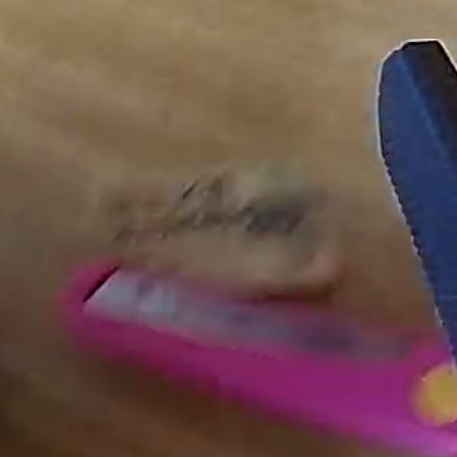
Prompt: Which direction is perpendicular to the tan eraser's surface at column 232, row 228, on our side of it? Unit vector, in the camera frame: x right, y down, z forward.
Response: x=0.01, y=-0.33, z=-0.95

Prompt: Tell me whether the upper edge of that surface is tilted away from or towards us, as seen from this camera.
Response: away

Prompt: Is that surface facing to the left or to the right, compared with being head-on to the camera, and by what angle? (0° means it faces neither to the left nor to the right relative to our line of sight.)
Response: 1° right

